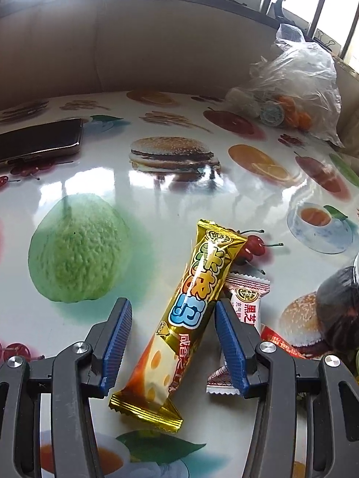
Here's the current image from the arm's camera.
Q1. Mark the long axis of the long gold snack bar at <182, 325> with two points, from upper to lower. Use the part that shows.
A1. <225, 227> and <134, 419>

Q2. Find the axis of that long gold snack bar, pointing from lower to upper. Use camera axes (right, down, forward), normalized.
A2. [0.40, -0.73, 0.56]

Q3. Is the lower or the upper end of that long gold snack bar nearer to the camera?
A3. lower

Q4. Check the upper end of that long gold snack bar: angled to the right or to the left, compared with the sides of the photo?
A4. right

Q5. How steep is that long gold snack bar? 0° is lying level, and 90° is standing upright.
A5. 3 degrees

